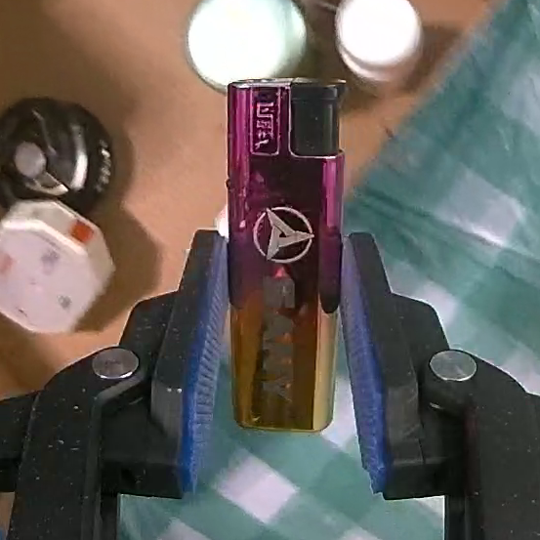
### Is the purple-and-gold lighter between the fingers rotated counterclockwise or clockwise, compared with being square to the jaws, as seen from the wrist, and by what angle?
clockwise by 1 degree

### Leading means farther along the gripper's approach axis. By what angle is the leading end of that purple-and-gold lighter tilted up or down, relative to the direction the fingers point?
up by 73 degrees

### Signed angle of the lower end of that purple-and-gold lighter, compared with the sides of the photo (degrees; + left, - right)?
1

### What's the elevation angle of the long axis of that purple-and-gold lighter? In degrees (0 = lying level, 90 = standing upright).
5 degrees

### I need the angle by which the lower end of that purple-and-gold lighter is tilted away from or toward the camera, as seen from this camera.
away by 14 degrees

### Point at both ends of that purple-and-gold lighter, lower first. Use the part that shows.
(281, 430) and (290, 80)

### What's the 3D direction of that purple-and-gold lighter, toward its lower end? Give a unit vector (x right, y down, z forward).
(-0.02, 0.97, 0.24)

